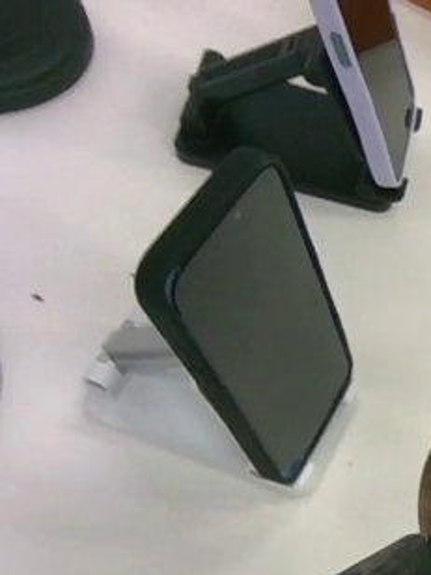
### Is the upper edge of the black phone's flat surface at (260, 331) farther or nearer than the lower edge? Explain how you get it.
Normal (right, down, forward): [0.82, 0.24, -0.52]
Result: Nearer.

